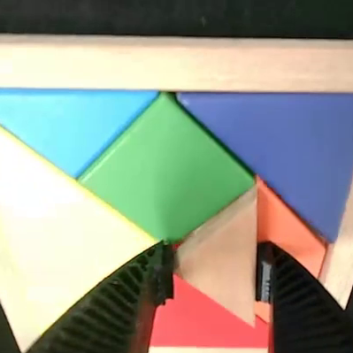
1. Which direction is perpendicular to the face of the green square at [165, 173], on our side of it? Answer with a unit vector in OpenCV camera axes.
(-0.12, 0.53, -0.84)
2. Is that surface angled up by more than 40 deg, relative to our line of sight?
no
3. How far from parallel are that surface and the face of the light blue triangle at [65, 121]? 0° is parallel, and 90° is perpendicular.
2 deg
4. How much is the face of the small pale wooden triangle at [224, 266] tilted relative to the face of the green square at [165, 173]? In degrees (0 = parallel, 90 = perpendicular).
2 deg
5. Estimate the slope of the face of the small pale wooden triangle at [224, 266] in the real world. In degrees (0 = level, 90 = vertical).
3 deg
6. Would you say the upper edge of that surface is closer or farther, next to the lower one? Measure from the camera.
closer
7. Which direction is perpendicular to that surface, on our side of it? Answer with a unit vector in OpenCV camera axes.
(-0.13, 0.50, -0.86)
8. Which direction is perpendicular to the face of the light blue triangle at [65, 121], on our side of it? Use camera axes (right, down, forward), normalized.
(-0.11, 0.51, -0.85)
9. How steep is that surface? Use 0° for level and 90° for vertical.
2 deg
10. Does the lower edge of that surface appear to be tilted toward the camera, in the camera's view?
no
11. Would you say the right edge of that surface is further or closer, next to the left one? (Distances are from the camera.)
closer
